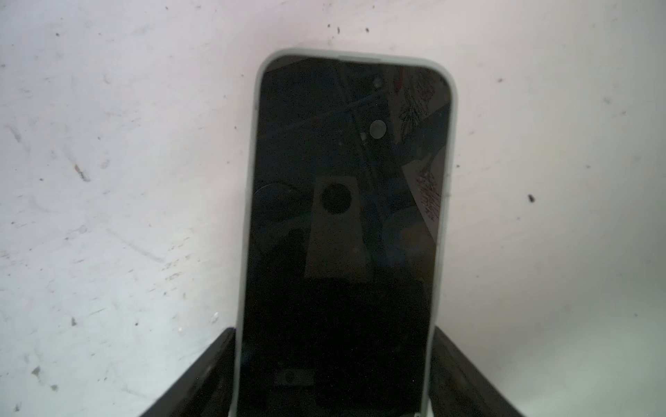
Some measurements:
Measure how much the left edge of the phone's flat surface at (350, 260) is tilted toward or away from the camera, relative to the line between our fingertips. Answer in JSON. {"direction": "none", "degrees": 0}
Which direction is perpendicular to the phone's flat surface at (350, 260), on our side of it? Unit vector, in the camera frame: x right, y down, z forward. [0.02, 0.01, -1.00]
